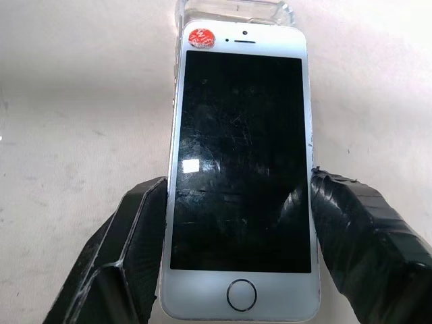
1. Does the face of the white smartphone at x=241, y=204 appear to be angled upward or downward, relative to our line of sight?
Upward.
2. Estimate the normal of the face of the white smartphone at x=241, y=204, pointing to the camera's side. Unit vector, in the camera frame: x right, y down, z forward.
(0.06, -0.29, -0.95)
